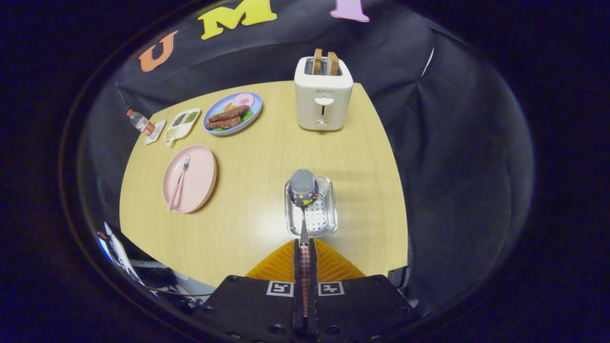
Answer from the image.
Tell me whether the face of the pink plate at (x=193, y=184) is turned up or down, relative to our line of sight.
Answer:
Up.
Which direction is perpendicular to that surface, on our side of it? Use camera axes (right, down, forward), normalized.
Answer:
x=0.01, y=-0.38, z=-0.92
